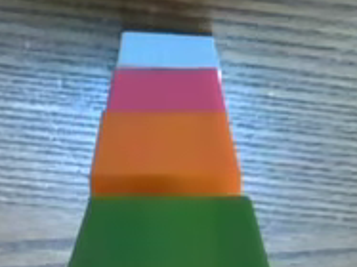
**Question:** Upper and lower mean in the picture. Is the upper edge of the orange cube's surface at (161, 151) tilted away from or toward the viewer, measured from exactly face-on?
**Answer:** away

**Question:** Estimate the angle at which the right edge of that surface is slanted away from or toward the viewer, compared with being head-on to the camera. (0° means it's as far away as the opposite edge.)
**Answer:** 1° away

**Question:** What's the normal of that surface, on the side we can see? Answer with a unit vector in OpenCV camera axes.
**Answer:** (0.02, -0.87, -0.49)

